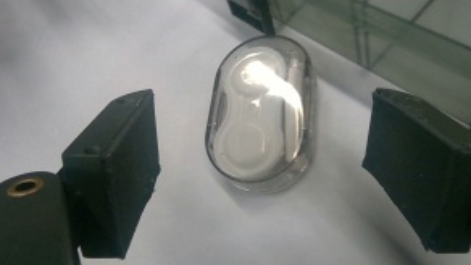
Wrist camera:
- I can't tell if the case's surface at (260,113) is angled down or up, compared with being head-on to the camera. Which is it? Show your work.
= Normal (right, down, forward): x=-0.34, y=-0.39, z=-0.85
Result: up
